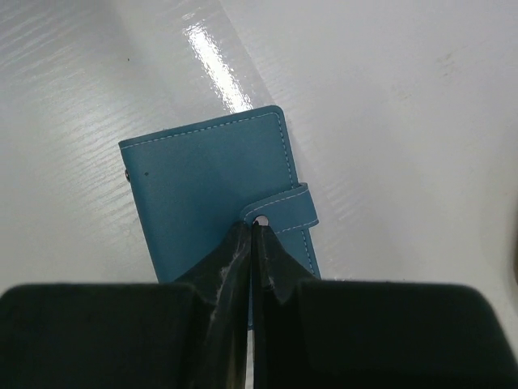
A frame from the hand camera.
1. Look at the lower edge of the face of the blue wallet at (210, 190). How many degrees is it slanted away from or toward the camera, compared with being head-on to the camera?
away by 3°
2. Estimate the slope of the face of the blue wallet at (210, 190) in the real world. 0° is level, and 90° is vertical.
3°
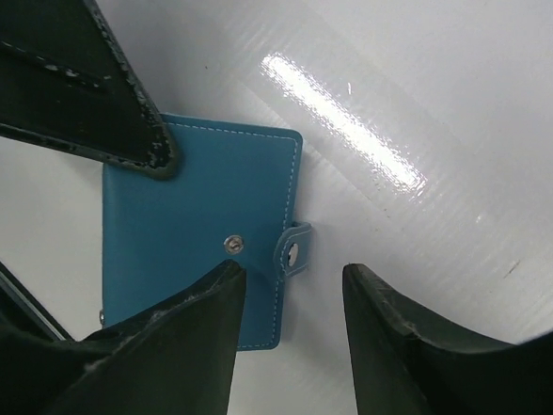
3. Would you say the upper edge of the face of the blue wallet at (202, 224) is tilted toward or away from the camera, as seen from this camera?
toward
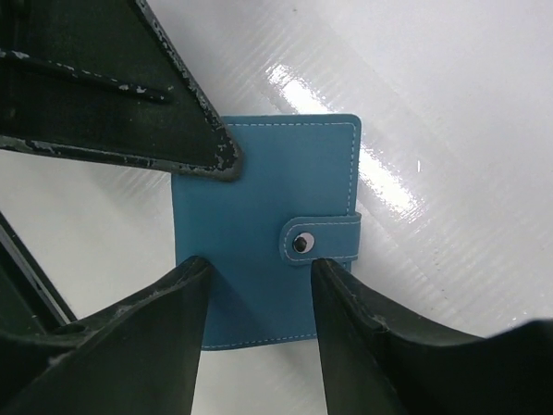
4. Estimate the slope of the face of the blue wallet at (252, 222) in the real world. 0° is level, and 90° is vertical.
24°
